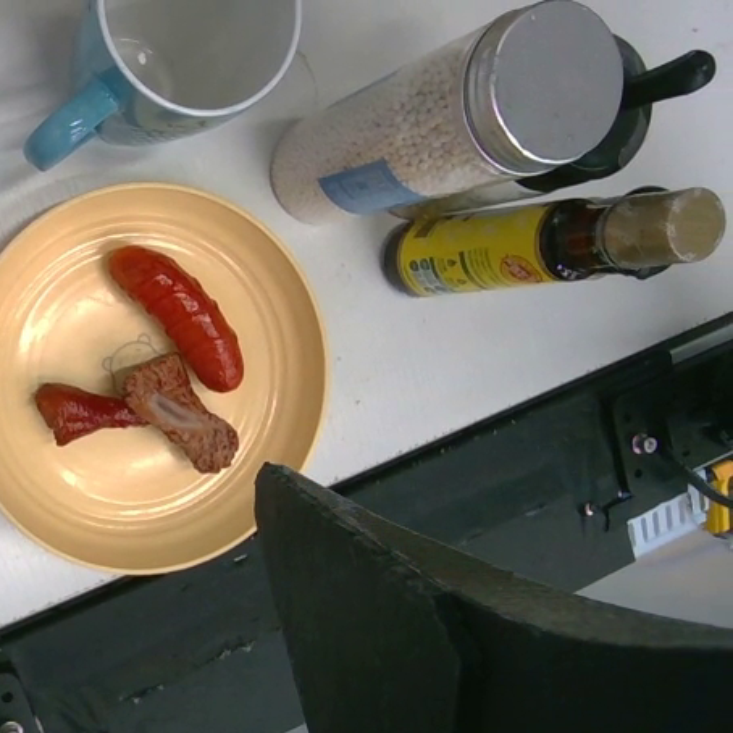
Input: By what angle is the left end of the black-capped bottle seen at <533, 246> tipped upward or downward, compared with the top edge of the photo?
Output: Down by 6°
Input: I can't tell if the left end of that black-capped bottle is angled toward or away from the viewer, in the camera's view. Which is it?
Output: Away
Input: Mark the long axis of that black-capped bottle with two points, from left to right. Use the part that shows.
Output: <383, 263> and <724, 224>
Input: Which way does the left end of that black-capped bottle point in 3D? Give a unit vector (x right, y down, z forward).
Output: (-0.65, -0.06, 0.76)
